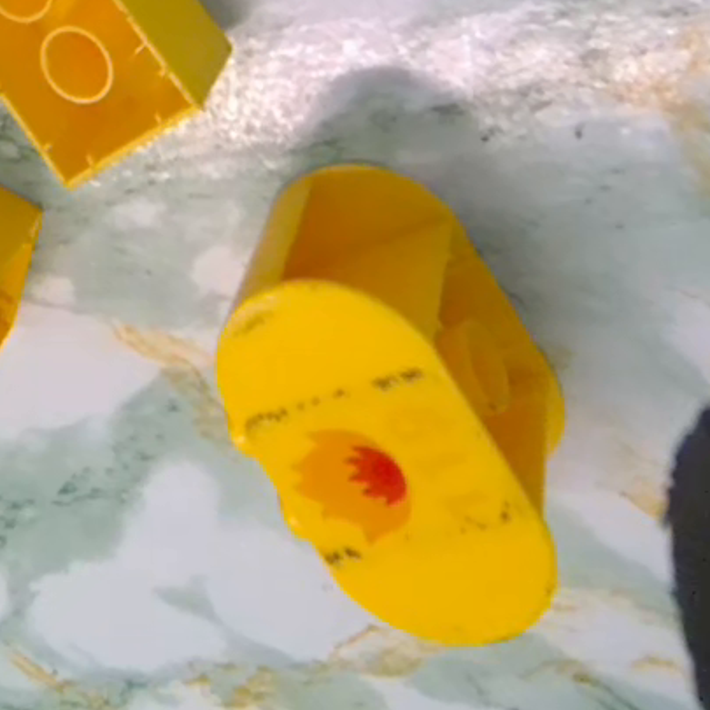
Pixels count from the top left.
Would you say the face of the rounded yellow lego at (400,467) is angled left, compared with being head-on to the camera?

yes

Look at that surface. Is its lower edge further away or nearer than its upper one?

further away

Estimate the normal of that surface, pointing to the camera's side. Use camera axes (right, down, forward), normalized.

x=-0.20, y=0.63, z=-0.75

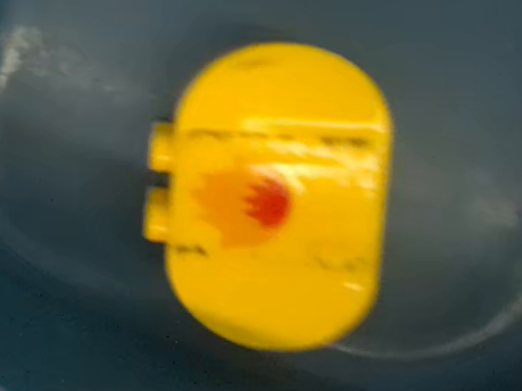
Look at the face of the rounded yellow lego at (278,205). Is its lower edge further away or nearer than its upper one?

further away

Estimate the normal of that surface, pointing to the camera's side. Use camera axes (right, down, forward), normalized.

x=0.07, y=0.17, z=-0.98

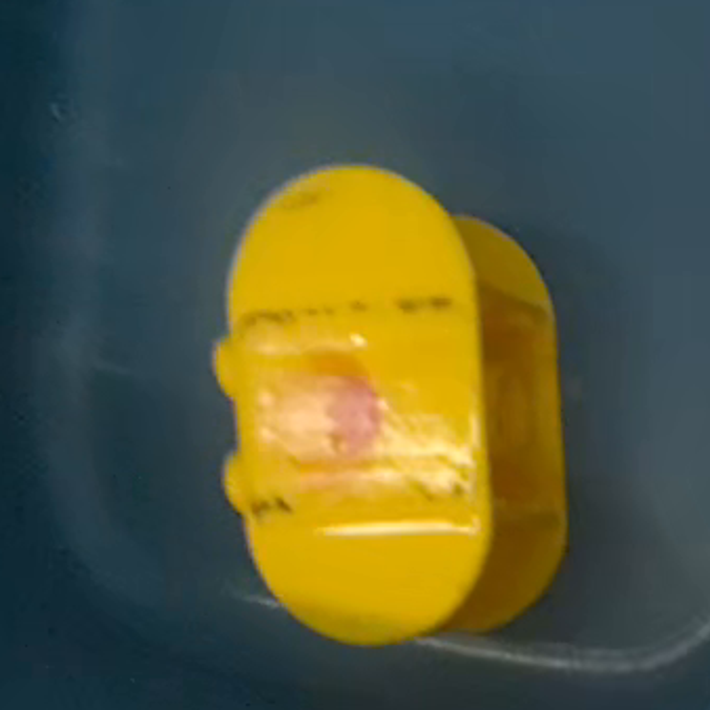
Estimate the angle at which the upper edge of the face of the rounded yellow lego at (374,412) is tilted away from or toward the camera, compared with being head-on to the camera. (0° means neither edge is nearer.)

away from the camera by 5 deg

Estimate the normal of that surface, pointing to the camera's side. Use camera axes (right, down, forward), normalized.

x=-0.47, y=-0.12, z=-0.87

